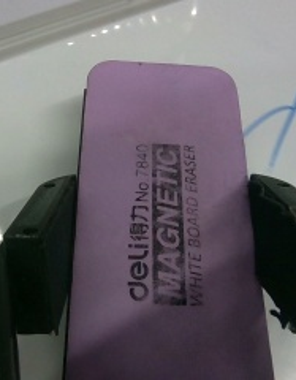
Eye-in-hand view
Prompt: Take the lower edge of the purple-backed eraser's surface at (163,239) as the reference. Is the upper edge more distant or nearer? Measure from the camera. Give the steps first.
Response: Normal (right, down, forward): x=0.11, y=-0.38, z=-0.92
Result: more distant

